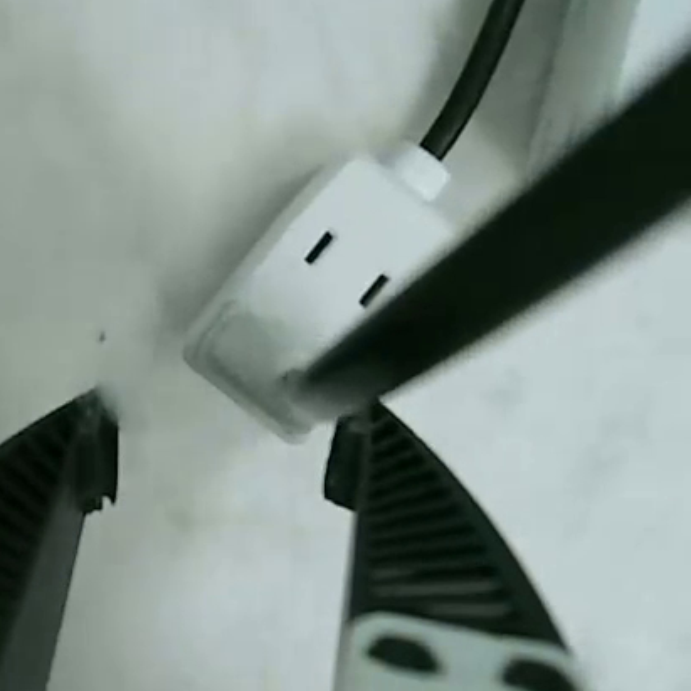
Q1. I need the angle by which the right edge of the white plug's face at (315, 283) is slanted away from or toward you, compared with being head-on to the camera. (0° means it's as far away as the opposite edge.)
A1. away by 3 degrees

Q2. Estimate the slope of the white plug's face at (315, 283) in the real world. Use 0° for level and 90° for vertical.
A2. 2 degrees

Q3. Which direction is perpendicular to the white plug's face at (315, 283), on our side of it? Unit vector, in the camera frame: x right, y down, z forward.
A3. (0.10, 0.14, -0.99)

